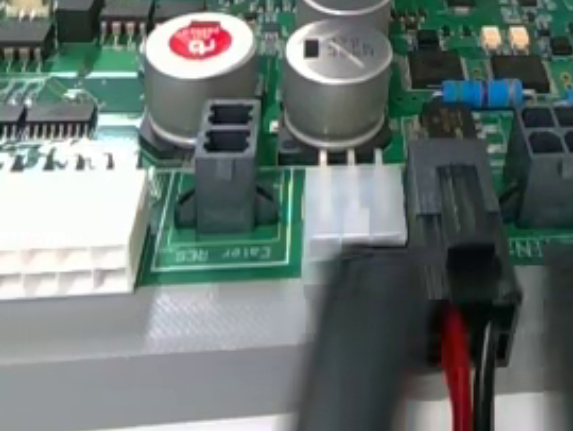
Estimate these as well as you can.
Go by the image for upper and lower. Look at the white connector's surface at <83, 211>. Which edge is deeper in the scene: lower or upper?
The upper edge.
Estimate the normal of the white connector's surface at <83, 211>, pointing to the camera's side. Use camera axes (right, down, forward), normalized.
(-0.02, -0.73, -0.68)
